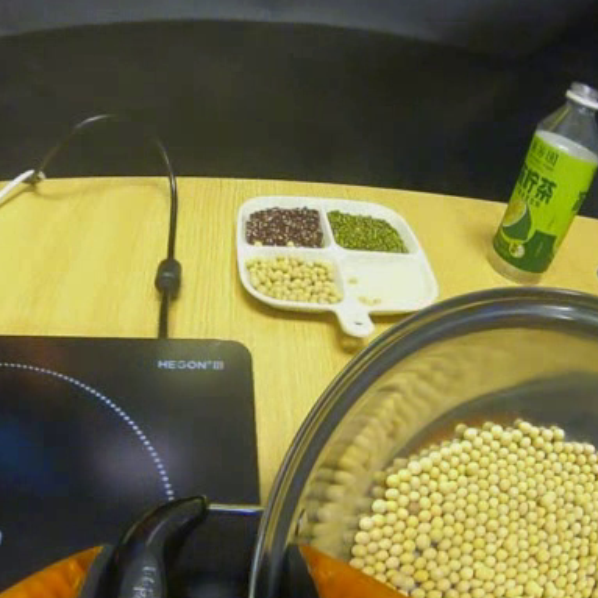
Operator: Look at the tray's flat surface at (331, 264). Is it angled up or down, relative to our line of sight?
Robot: Up.
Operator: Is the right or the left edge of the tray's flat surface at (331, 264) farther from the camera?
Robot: Right.
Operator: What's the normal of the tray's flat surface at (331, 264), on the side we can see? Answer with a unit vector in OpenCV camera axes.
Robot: x=0.15, y=-0.73, z=-0.67
